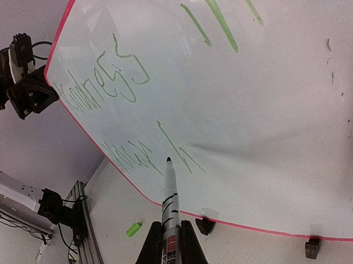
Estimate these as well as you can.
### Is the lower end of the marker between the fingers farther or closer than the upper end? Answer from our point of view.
closer

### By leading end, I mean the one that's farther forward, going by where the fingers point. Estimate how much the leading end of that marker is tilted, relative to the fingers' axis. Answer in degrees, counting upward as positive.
-3

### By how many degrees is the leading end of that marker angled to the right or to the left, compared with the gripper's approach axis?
0 degrees

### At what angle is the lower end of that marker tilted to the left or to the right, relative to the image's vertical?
0 degrees

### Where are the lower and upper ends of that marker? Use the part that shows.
[171, 263] and [170, 156]

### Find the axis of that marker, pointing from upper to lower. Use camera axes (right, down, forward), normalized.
[0.03, 0.39, -0.92]

